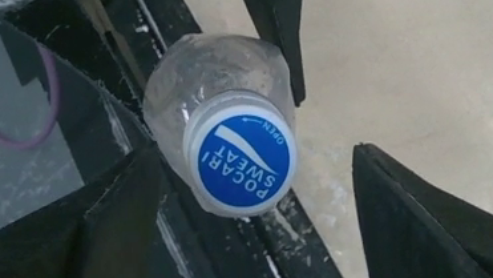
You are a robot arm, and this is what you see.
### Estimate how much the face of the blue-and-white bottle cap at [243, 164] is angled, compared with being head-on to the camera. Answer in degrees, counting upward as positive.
-12

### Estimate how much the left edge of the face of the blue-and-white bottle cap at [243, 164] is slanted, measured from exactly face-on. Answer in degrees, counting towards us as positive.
4

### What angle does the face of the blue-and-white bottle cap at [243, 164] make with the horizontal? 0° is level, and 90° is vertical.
25 degrees

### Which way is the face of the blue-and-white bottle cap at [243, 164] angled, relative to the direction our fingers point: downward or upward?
up

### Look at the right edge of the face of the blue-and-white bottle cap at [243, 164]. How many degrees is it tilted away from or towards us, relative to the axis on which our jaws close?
5 degrees away

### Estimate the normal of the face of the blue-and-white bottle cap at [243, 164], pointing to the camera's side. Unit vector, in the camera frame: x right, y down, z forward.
[0.07, 0.16, -0.98]

